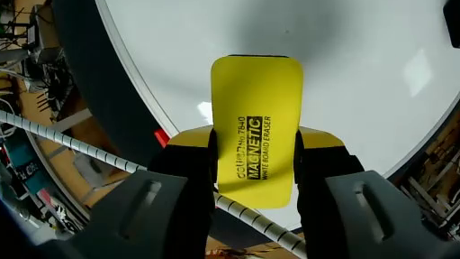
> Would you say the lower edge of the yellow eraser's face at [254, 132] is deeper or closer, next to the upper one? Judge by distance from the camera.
Deeper.
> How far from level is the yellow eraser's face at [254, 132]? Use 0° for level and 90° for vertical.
5°.
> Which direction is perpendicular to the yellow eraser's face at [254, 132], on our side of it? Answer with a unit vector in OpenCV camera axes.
x=-0.13, y=0.40, z=-0.91
